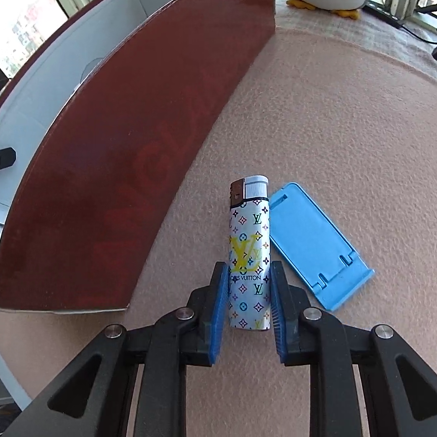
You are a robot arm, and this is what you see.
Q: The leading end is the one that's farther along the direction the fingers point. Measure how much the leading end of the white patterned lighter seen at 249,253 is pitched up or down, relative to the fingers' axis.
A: Up by 57°
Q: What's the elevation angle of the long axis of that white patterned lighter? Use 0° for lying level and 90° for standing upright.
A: 1°
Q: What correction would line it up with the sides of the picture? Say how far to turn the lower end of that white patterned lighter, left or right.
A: 0°
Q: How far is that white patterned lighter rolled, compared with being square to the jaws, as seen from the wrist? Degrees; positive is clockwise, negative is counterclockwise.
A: 0
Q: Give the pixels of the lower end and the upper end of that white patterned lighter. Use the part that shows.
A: 248,330 and 249,175
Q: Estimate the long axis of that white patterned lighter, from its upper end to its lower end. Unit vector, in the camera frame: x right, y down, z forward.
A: [-0.04, 0.97, -0.26]
